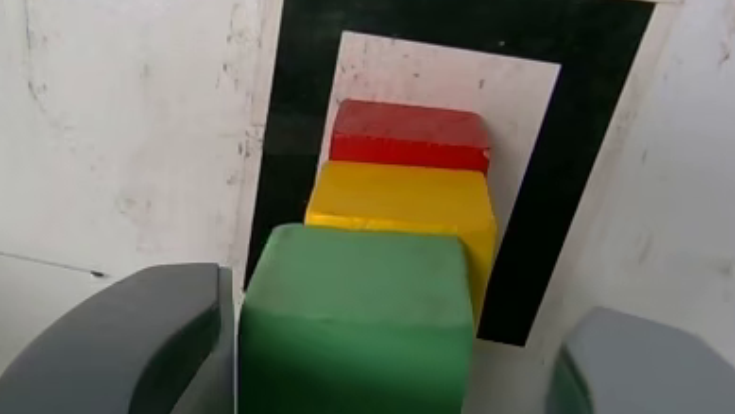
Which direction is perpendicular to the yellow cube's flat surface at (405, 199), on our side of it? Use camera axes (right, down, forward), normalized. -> [0.10, -0.95, -0.30]
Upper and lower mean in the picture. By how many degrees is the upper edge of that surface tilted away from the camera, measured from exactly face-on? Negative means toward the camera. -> 73
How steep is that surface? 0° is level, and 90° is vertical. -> 89 degrees
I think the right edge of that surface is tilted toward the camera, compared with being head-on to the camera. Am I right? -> no
